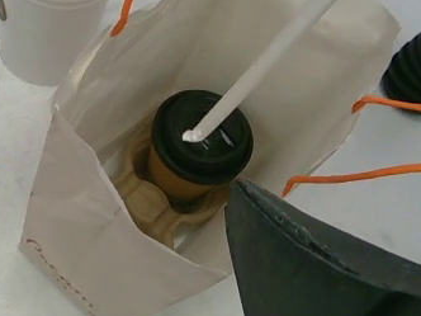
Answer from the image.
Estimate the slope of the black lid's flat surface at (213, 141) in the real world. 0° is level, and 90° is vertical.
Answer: 8°.
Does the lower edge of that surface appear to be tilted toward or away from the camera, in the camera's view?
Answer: Toward.
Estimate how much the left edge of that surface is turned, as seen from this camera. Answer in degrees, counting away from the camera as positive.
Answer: -18
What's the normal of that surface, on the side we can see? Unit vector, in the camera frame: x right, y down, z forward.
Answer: x=0.27, y=-0.48, z=-0.84
